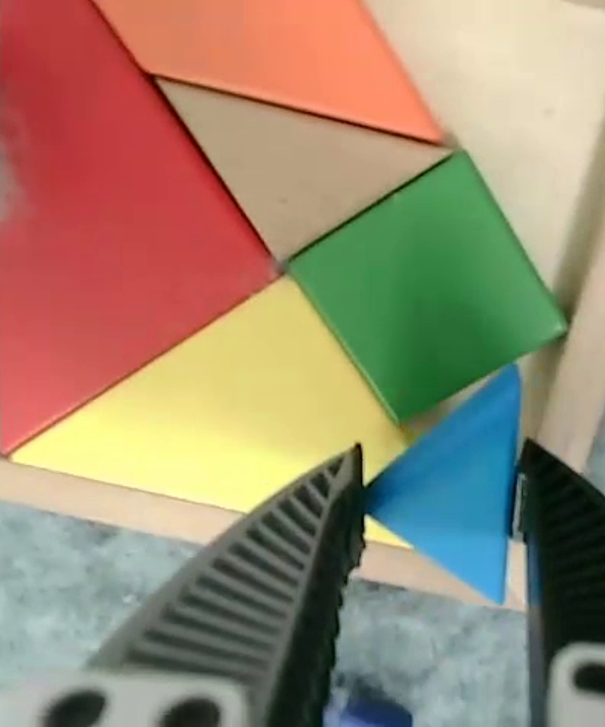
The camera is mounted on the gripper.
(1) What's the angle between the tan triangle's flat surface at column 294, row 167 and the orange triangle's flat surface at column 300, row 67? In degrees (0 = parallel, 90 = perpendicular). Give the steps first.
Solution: Normal (right, down, forward): x=-0.23, y=0.36, z=-0.91
Other normal: x=-0.21, y=0.35, z=-0.91
Result: 1°
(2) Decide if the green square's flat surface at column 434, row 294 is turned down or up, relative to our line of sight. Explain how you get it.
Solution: Normal (right, down, forward): x=-0.22, y=0.35, z=-0.91
Result: Down
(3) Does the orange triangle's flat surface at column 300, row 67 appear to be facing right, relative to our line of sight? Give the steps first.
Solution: Normal (right, down, forward): x=-0.21, y=0.35, z=-0.91
Result: No
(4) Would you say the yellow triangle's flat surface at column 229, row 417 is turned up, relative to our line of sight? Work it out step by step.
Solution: Normal (right, down, forward): x=-0.24, y=0.37, z=-0.90
Result: No
